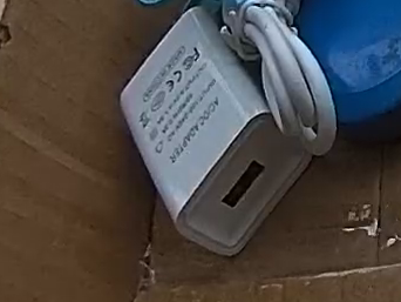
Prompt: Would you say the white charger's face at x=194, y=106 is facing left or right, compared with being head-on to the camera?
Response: Left

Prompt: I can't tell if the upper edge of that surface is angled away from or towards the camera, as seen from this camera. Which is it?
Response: Away

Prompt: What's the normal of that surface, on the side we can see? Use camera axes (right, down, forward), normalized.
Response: x=-0.68, y=-0.37, z=-0.63

